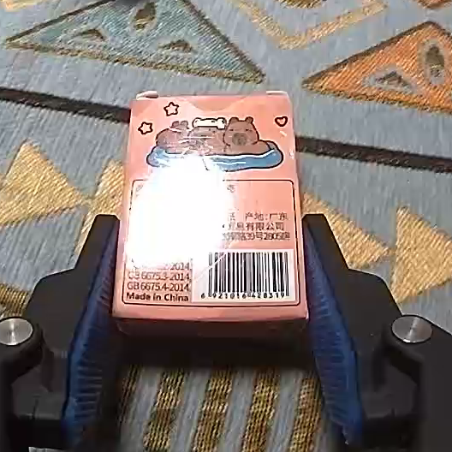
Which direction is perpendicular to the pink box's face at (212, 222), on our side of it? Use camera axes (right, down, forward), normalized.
(-0.03, -0.40, -0.92)

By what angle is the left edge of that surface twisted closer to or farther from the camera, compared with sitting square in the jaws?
farther by 4 degrees

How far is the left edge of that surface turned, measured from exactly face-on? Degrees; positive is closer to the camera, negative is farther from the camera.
-3

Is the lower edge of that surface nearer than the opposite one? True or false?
true

